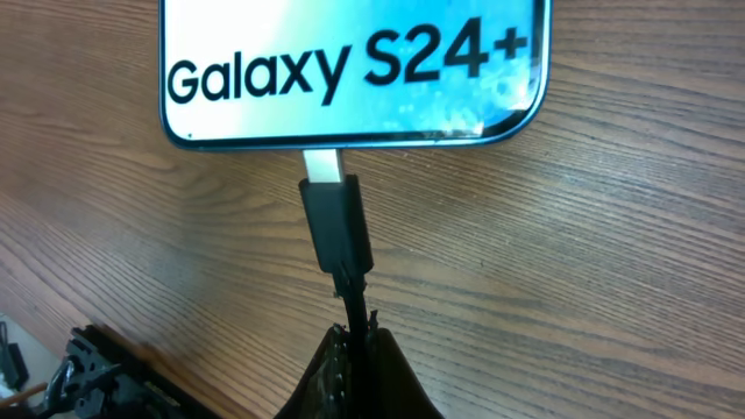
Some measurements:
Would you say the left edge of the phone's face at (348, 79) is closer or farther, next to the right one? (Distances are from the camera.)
farther
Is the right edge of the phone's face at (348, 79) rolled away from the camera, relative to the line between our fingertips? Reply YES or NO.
NO
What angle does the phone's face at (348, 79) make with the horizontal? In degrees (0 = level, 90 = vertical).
12°
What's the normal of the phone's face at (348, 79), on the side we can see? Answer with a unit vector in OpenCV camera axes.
(-0.32, 0.12, -0.94)
